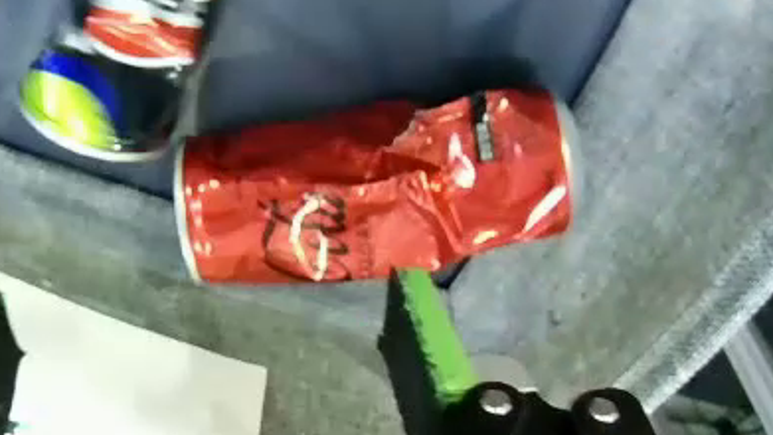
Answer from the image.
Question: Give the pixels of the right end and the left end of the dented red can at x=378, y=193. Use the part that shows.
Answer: x=577, y=154 and x=178, y=228

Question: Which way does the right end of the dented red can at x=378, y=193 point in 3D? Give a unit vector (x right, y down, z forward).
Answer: x=0.98, y=-0.17, z=0.03

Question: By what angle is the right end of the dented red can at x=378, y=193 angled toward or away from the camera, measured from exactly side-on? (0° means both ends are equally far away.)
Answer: away by 2 deg

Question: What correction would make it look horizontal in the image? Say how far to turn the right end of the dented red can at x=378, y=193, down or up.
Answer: turn it down by 10 deg

